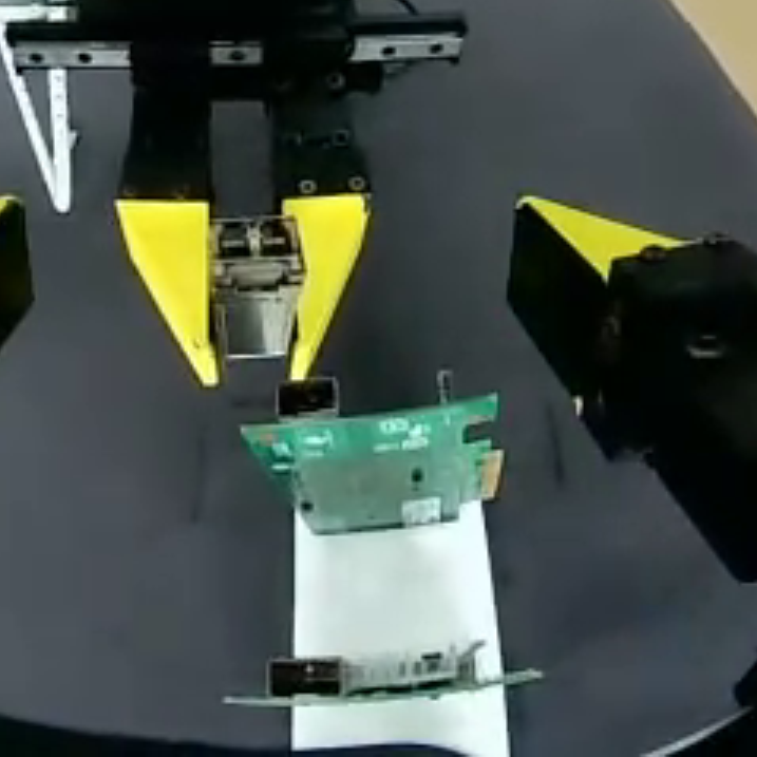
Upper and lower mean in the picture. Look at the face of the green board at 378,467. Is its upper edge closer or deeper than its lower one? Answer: Closer
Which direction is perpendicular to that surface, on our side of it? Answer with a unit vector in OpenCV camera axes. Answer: [0.10, 0.88, -0.47]
